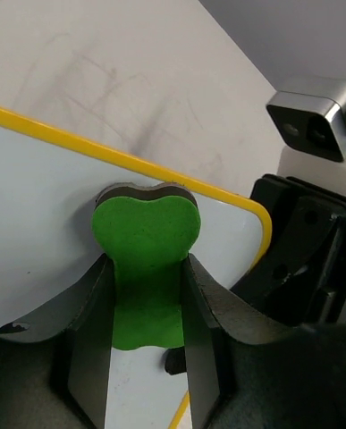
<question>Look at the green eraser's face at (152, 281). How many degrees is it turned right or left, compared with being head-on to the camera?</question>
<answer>Right by 10°</answer>
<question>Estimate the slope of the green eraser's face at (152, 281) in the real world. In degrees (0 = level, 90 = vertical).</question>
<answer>41°</answer>
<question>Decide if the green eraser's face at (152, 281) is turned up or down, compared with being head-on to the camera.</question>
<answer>Down</answer>
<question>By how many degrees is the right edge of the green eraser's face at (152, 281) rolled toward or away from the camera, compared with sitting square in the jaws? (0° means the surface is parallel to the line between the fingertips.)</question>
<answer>Away from the camera by 8°</answer>
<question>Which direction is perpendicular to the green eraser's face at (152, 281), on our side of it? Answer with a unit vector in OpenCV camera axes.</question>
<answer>[0.19, 0.40, -0.89]</answer>
